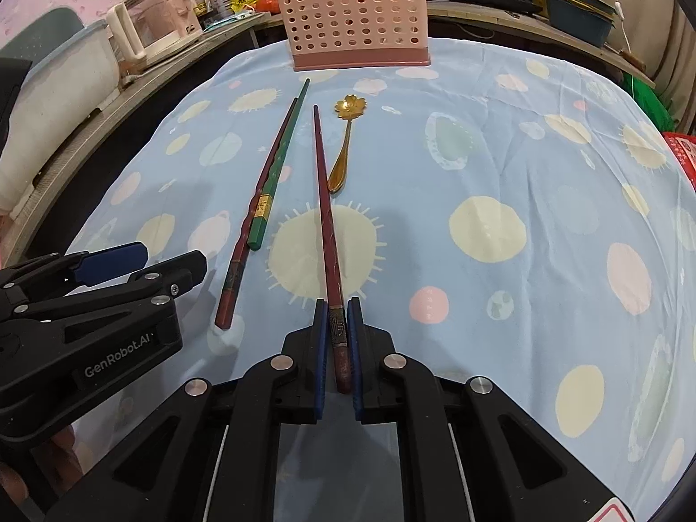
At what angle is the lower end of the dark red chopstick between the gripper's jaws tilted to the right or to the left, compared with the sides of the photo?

Right by 6°.

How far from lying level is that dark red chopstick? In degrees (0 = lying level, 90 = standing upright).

2°.

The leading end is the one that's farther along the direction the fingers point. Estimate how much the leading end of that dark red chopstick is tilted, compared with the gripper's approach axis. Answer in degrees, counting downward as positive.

-37

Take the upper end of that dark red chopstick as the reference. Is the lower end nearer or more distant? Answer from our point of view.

Nearer.

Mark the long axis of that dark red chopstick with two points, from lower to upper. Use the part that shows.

(345,393) and (315,105)

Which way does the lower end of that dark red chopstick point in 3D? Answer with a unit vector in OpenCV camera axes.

[0.12, 0.83, -0.55]

